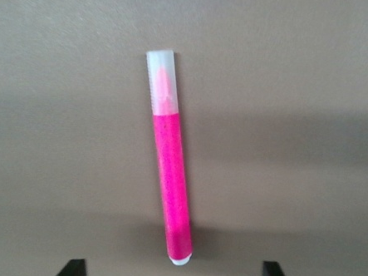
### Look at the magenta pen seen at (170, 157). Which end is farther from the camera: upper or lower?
Lower.

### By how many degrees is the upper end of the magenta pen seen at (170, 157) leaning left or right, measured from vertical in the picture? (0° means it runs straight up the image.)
Left by 6°.

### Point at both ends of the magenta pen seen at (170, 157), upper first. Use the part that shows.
(158, 50) and (182, 264)

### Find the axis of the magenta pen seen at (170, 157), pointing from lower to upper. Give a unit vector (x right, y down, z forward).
[-0.10, -0.98, -0.17]

